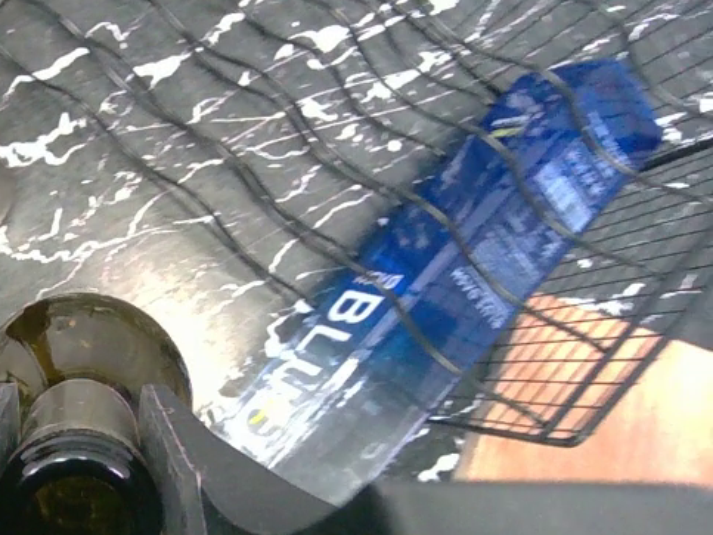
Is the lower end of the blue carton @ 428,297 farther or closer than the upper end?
closer

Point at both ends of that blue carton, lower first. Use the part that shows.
272,480 and 624,65

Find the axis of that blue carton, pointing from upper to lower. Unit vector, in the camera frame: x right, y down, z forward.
[-0.59, 0.74, -0.32]

